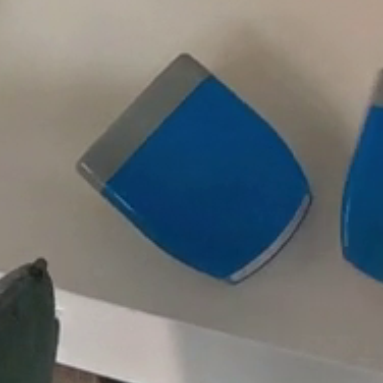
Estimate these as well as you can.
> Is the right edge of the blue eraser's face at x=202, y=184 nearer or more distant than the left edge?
nearer
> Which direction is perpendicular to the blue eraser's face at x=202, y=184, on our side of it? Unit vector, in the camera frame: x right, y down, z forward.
(-0.20, -0.07, -0.98)
